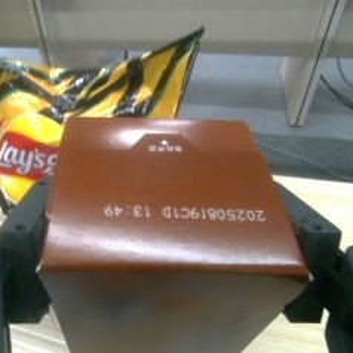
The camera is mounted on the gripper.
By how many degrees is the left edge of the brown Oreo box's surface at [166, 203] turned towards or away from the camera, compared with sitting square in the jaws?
Towards by 1°
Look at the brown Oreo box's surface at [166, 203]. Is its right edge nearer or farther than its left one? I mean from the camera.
Farther
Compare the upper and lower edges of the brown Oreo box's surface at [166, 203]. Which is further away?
Upper
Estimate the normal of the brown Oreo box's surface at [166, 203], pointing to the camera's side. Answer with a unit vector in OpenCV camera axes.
x=0.13, y=-0.70, z=-0.70
